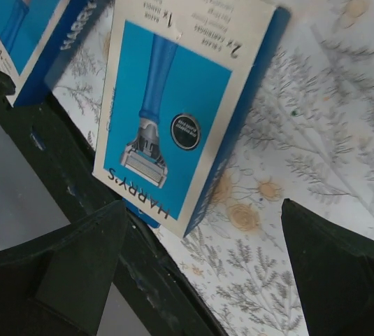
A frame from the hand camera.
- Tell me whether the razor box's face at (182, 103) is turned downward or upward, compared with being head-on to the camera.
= Down.
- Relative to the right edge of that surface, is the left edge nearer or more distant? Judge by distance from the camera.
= More distant.
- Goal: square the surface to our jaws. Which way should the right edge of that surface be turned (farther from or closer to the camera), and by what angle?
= Turn it farther from the camera by 29 deg.
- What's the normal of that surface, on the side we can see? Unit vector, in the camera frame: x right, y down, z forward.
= (-0.55, 0.34, -0.77)
